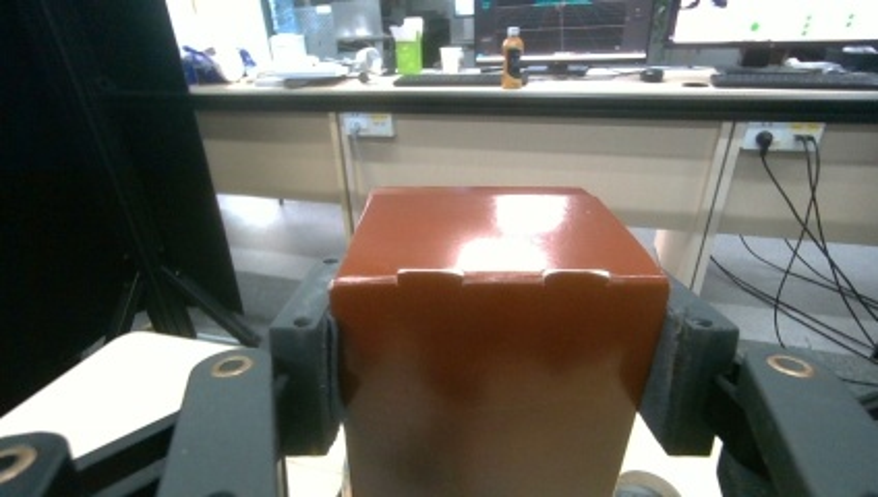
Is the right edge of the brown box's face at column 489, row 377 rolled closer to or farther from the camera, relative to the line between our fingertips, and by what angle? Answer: 1 degree farther
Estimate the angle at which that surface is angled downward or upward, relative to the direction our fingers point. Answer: 5 degrees down
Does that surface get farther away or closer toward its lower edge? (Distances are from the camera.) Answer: farther away
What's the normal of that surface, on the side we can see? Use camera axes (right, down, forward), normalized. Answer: x=0.02, y=0.38, z=-0.92
